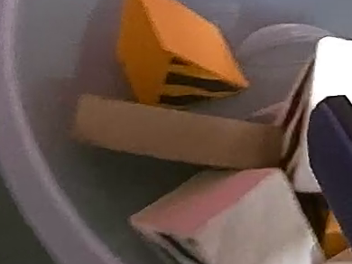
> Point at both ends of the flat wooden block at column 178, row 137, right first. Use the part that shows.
column 284, row 152 and column 73, row 117
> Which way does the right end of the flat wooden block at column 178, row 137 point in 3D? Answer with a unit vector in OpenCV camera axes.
x=0.98, y=0.18, z=0.10
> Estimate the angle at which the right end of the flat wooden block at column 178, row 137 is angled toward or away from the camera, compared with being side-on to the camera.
Away from the camera by 7°
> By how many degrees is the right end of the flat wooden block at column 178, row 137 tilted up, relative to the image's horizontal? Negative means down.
-10
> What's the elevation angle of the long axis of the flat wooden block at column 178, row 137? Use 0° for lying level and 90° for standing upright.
1°
